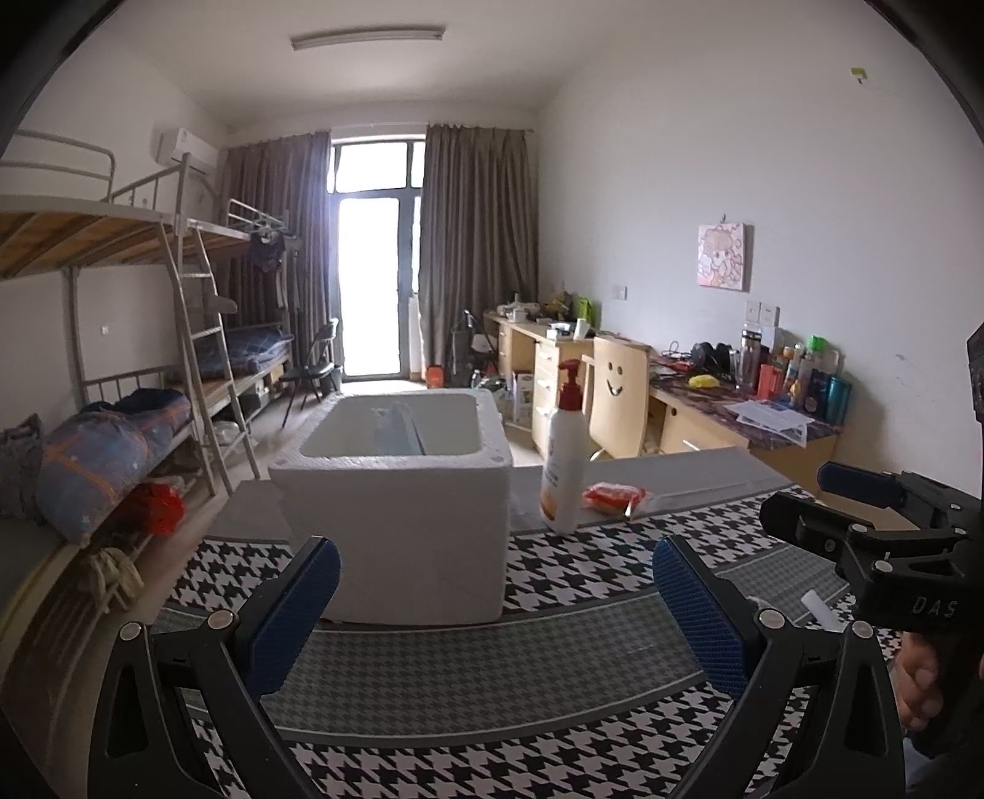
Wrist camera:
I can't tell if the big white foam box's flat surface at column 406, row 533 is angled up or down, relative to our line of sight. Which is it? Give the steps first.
Normal (right, down, forward): [0.11, 0.32, -0.94]
Result: down

